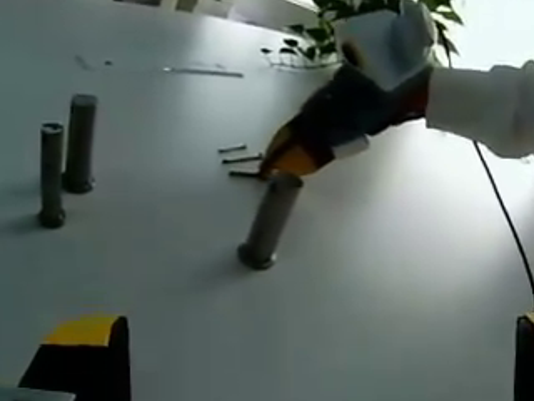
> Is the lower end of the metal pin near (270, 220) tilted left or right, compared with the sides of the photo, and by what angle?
Left by 23 degrees
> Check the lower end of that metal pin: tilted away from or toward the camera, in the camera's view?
Away from the camera
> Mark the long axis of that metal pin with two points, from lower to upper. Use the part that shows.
(251, 268) and (290, 173)
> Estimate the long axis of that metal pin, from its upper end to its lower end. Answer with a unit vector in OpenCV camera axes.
[-0.32, 0.79, 0.52]
